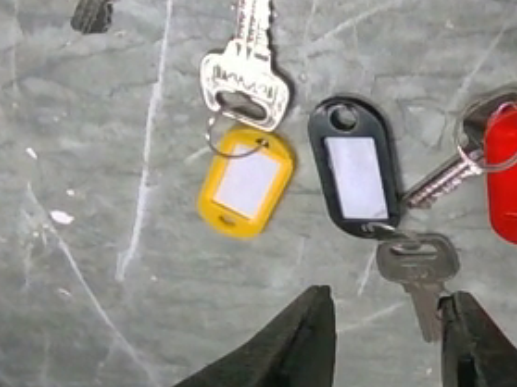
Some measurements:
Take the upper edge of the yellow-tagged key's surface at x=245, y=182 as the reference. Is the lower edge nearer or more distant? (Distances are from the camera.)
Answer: More distant
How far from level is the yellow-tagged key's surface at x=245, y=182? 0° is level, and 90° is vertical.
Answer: 2 degrees
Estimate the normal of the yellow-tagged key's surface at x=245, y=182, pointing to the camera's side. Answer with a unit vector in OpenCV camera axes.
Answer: x=-0.36, y=0.67, z=-0.65
